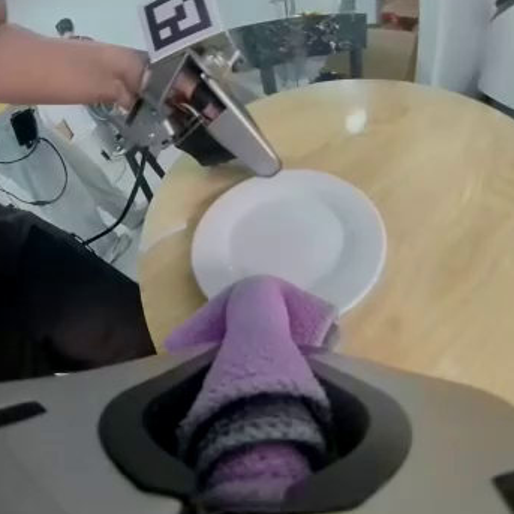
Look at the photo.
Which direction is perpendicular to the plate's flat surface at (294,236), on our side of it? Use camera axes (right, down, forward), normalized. [-0.23, -0.46, -0.86]
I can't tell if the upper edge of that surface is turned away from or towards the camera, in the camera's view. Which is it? Away.
